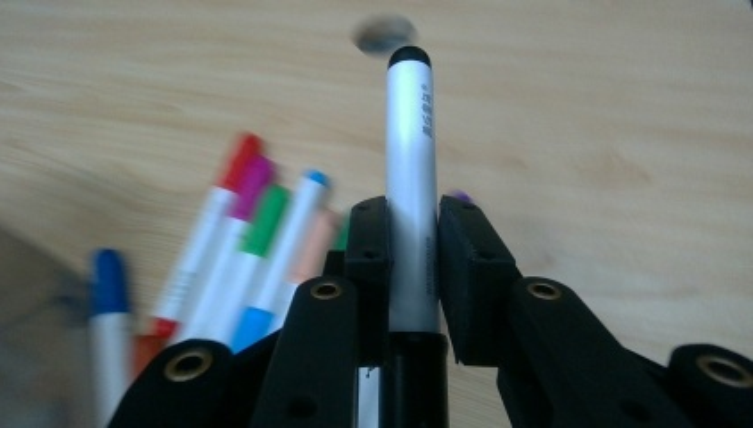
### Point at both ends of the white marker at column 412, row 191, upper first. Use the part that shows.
column 409, row 47 and column 415, row 331

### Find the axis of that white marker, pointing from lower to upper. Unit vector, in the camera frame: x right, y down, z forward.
x=0.01, y=-0.96, z=0.29

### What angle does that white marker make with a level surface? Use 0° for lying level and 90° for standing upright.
13 degrees

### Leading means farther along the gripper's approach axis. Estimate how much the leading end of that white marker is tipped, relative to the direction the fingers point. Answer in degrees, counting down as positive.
-55

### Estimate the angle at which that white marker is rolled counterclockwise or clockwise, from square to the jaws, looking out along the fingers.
0 degrees

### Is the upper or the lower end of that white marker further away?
the upper end

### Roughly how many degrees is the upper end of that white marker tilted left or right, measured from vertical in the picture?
left by 1 degree

